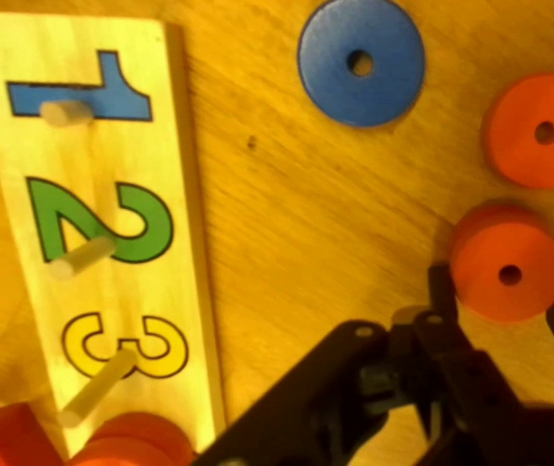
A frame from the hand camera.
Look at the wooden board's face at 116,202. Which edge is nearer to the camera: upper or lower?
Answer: upper
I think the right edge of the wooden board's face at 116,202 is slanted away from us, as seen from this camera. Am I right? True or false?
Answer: false
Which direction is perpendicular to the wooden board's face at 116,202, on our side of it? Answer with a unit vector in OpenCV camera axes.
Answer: [-0.22, 0.33, -0.92]
